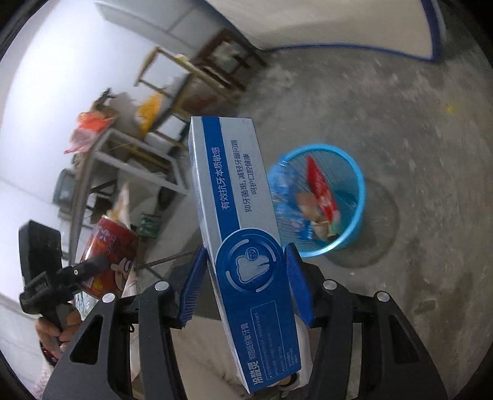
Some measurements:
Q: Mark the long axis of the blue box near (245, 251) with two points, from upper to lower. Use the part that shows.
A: (217, 111) and (276, 387)
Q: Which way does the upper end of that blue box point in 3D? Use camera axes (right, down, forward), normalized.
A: [-0.21, -0.96, 0.17]
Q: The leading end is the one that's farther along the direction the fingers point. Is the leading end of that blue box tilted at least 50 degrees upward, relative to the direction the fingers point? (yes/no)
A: Yes.
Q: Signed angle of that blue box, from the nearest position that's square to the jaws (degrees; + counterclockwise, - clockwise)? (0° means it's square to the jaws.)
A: 13
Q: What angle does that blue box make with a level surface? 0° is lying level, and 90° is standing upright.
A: 19 degrees.
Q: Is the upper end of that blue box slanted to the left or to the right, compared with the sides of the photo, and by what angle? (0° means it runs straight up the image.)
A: To the left by 12 degrees.
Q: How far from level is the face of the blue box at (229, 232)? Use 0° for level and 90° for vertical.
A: 55 degrees.
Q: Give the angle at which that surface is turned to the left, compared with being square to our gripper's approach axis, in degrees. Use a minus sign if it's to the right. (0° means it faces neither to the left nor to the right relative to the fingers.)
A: -12
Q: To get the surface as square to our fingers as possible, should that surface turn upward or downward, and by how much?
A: Turn it downward by 26 degrees.
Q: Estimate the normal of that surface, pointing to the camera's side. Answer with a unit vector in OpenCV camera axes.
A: [0.20, -0.21, -0.96]
